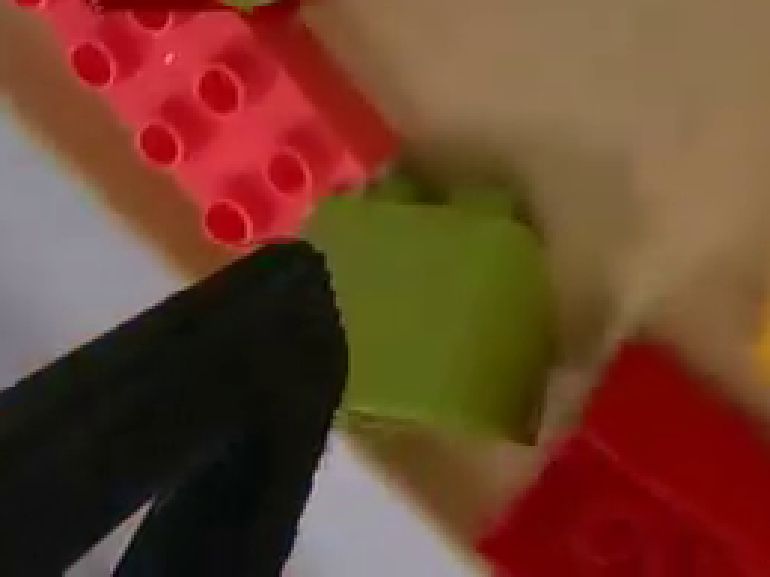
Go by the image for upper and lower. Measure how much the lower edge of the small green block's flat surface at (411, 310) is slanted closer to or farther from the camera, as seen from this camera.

Closer to the camera by 13 degrees.

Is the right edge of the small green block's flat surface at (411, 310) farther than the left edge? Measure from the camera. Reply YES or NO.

NO

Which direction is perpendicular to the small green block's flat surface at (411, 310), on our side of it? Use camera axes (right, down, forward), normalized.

(-0.28, -0.24, -0.93)

